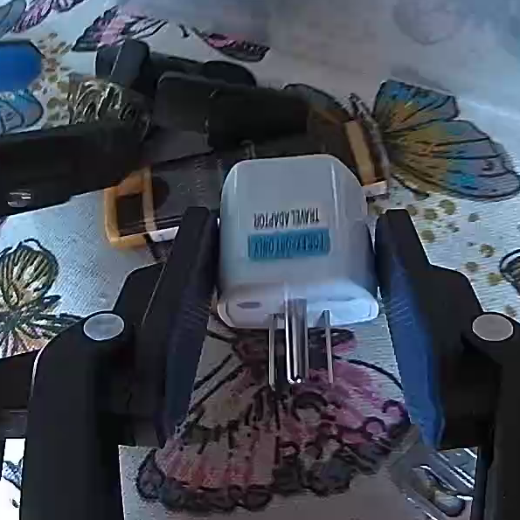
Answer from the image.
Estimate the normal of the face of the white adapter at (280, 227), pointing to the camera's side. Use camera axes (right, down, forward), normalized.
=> [-0.12, -0.30, -0.95]
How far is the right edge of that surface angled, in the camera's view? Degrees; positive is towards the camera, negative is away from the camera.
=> 5
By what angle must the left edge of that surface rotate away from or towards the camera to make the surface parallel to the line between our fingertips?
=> Turn it 4° towards the camera.
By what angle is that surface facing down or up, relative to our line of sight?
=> 21° up.
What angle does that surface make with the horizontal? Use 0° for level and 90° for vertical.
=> 6°.
